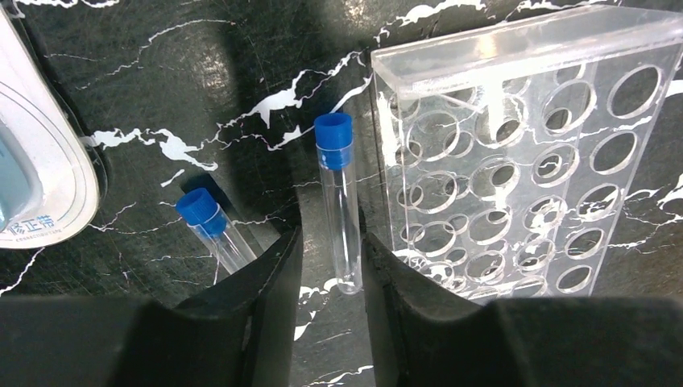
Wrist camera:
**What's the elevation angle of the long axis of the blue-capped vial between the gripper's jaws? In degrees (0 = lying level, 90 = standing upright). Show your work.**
Ends: upper (330, 113); lower (352, 294)
Axis, lower to upper (right, down, forward): x=-0.09, y=-0.76, z=-0.64
Up: x=0.13, y=0.53, z=-0.84
Result: 7 degrees

